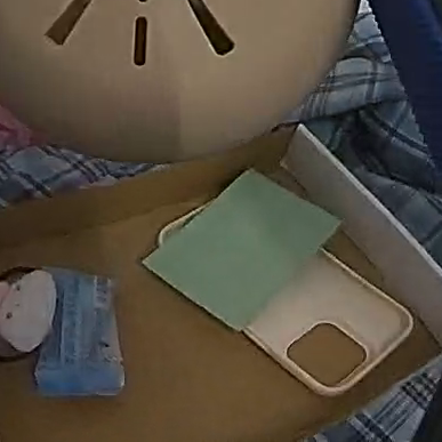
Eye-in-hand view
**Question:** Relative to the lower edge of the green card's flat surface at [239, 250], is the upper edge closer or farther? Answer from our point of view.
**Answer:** Farther

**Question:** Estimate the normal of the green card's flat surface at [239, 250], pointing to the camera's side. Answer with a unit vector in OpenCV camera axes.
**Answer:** (0.05, -0.49, -0.87)

